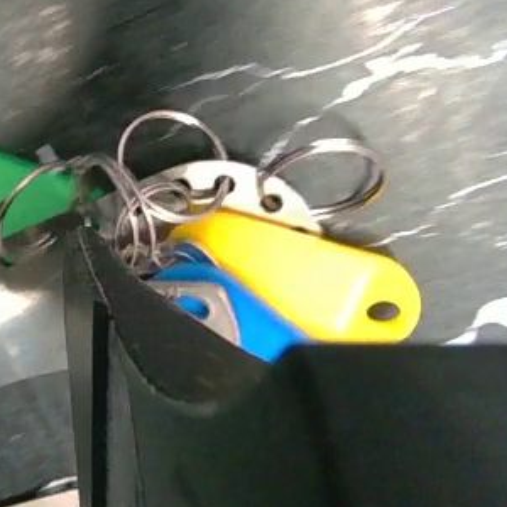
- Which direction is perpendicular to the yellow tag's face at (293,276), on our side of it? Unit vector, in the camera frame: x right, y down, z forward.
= (-0.03, 0.24, -0.97)
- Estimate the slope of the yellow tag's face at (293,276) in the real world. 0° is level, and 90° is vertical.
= 9 deg
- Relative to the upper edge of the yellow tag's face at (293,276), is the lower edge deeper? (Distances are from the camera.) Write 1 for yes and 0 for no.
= 1
